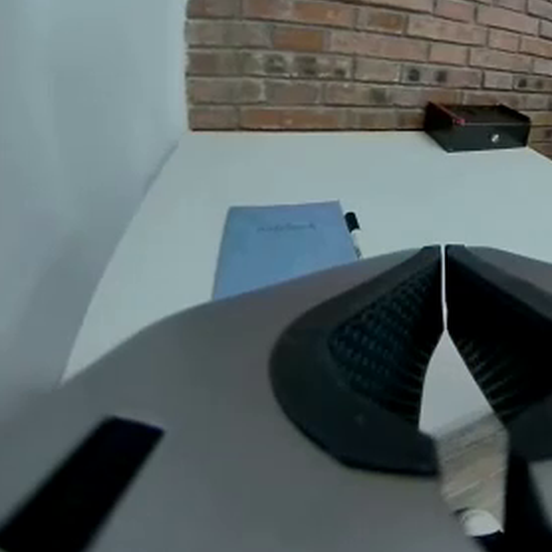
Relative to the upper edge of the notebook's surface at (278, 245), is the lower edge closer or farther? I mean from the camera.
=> Closer
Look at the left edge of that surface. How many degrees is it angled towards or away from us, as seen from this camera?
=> Away from us by 7°
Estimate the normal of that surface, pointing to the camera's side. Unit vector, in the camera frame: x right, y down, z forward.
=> x=-0.11, y=-0.68, z=-0.72
